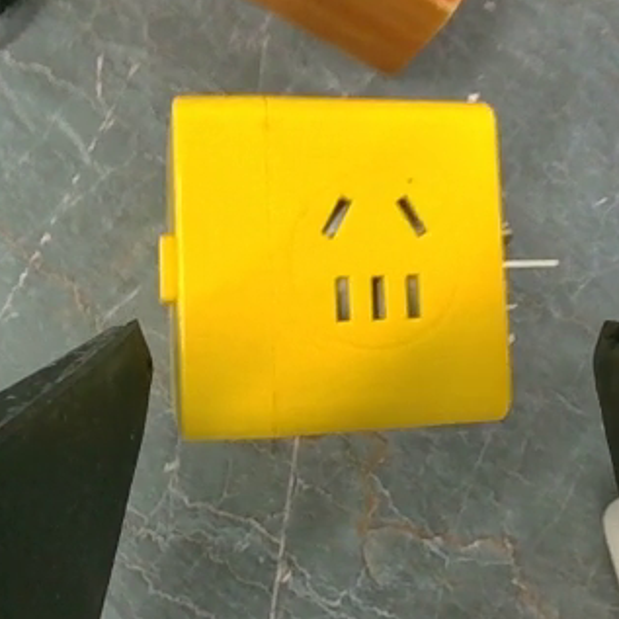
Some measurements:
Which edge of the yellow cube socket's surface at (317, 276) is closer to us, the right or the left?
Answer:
left
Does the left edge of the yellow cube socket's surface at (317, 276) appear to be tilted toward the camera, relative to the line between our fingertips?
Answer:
yes
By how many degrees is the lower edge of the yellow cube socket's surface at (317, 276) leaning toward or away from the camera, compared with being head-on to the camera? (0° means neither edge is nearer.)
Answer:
4 degrees toward
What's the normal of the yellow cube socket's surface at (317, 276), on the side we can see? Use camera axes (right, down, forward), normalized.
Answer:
x=0.18, y=-0.03, z=-0.98
